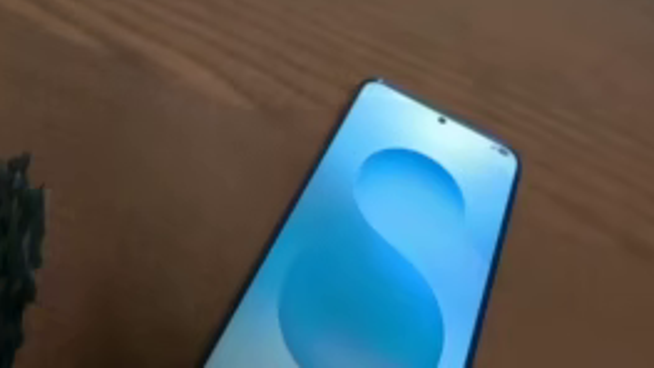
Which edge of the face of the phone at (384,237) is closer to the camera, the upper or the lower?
lower
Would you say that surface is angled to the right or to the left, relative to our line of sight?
right
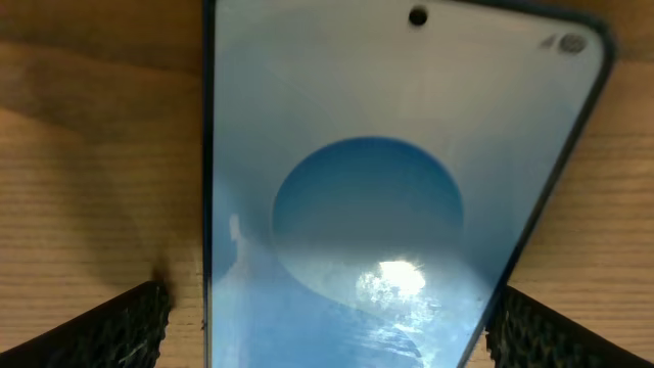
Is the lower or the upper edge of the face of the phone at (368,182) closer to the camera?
upper
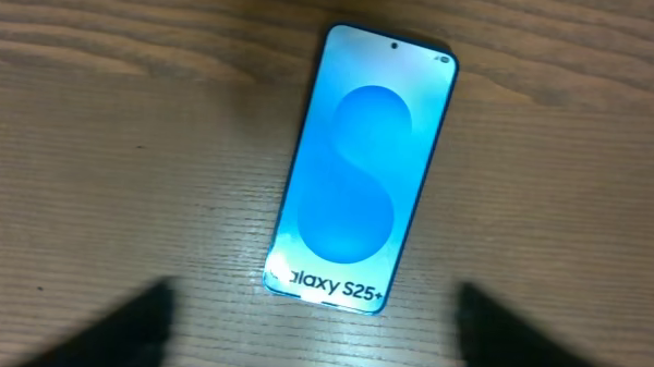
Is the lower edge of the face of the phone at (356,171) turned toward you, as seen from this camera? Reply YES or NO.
NO
